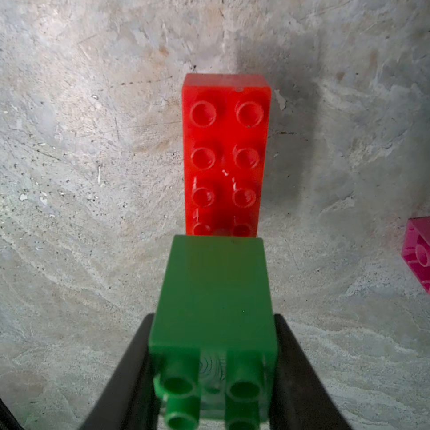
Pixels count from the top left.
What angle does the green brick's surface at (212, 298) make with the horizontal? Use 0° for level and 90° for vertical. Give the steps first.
Normal (right, down, forward): x=0.04, y=-0.78, z=-0.62
Up: x=0.02, y=0.61, z=-0.79
Result: 89°.
